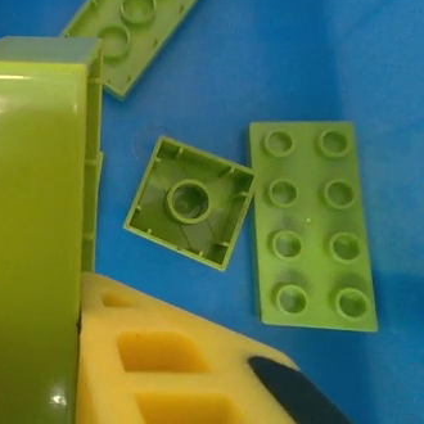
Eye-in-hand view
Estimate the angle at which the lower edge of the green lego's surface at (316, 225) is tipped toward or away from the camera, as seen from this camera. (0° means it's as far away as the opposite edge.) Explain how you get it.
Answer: Normal (right, down, forward): (0.16, -0.04, -0.99)
Result: 2 degrees toward
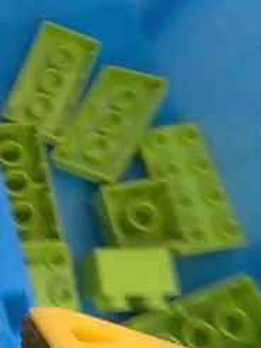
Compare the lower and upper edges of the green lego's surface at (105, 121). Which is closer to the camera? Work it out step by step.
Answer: Normal (right, down, forward): (0.19, -0.36, -0.91)
Result: lower
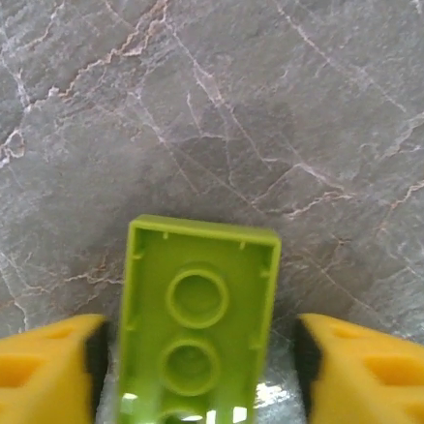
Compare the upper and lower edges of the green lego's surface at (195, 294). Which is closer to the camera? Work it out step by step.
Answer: Normal (right, down, forward): (-0.04, 0.16, -0.99)
Result: upper
